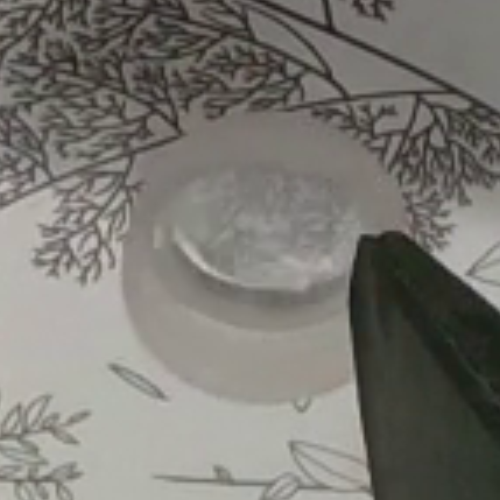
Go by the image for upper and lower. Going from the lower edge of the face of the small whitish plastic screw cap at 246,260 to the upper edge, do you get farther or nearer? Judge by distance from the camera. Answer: nearer
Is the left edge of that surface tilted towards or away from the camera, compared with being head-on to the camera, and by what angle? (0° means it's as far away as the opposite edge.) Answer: away by 3°
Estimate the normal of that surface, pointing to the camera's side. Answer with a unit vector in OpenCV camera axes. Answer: [-0.05, 0.55, -0.83]
